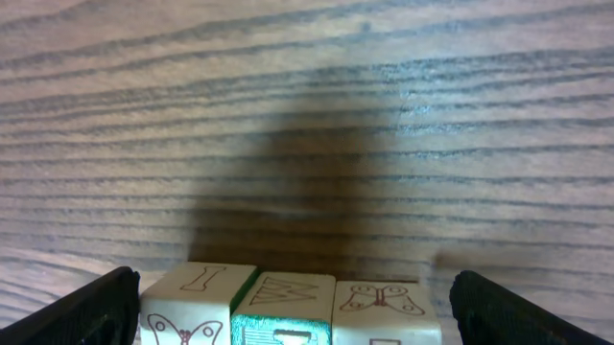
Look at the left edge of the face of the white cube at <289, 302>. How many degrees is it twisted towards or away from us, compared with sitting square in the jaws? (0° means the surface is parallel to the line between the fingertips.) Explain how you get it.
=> Normal (right, down, forward): [-0.01, -1.00, -0.07]
Line between the fingertips: [1.00, 0.01, 0.00]
Result: Away by 1°
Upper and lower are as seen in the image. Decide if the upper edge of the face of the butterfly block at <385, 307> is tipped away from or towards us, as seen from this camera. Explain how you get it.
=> Normal (right, down, forward): [-0.02, -1.00, -0.05]
Result: Away
